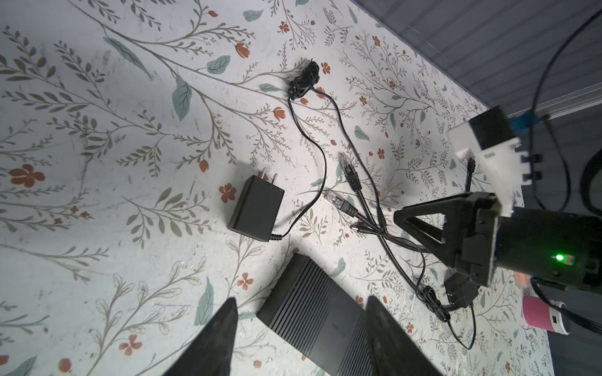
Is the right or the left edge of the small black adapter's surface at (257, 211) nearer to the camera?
The left edge.
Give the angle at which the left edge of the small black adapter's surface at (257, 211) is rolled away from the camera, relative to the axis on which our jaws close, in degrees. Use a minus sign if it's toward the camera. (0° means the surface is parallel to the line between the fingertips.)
-30
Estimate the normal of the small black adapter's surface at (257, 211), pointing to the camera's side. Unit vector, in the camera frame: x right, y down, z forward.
[0.51, -0.16, -0.85]
